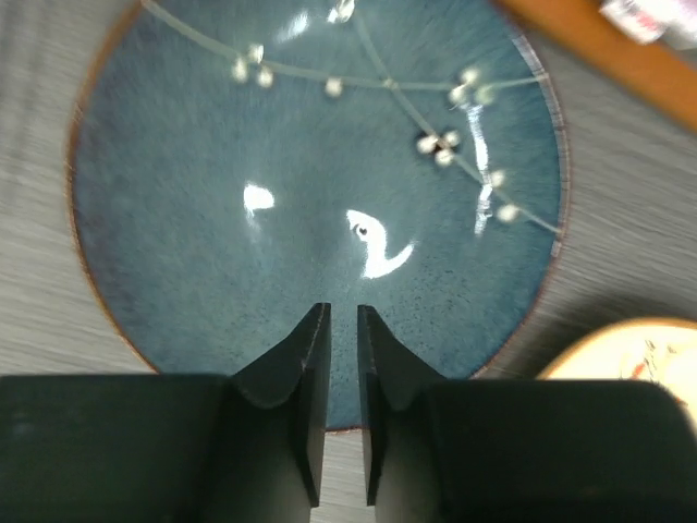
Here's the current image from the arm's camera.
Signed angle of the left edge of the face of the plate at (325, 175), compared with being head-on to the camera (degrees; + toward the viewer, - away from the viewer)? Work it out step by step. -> Normal (right, down, forward): [0.09, 0.23, -0.97]
Result: 2
